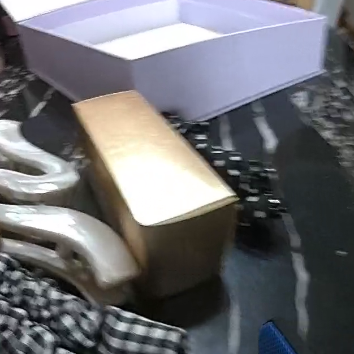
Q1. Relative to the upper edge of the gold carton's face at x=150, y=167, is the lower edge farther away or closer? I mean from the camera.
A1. closer

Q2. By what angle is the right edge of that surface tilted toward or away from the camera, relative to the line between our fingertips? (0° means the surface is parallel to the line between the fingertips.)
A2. 8 degrees toward

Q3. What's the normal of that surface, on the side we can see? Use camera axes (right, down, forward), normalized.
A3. x=-0.01, y=-0.78, z=-0.63

